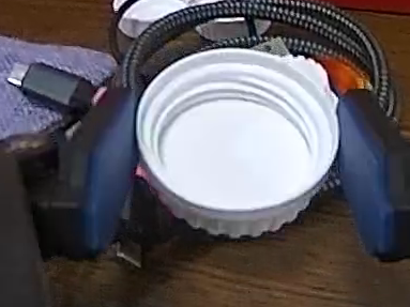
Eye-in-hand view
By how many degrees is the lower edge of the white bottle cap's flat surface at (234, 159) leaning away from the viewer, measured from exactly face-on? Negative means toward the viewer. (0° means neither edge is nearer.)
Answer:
-31
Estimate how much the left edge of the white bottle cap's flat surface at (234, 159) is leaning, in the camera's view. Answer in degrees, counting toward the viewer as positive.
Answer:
2
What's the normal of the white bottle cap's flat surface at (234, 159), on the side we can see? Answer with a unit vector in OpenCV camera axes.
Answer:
x=0.00, y=-0.52, z=-0.85
